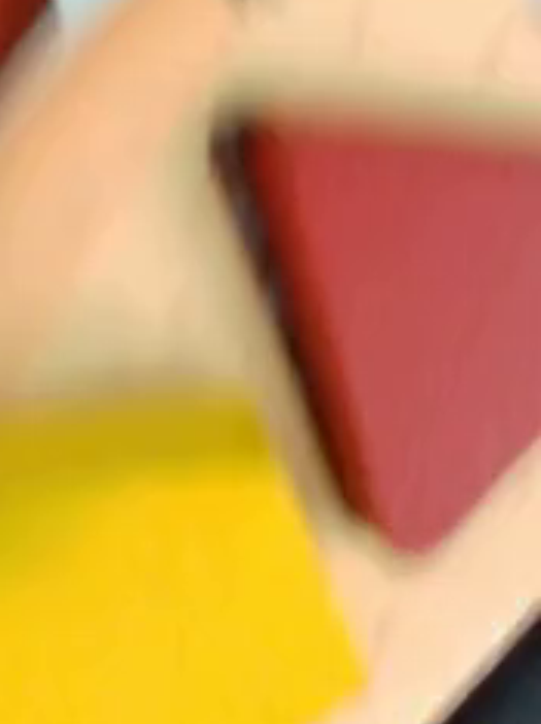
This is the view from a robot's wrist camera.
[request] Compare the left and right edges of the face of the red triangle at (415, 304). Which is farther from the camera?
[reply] the right edge
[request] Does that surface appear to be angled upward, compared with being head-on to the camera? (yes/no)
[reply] no
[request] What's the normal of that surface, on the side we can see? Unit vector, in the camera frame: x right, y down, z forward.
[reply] (0.28, 0.18, -0.94)
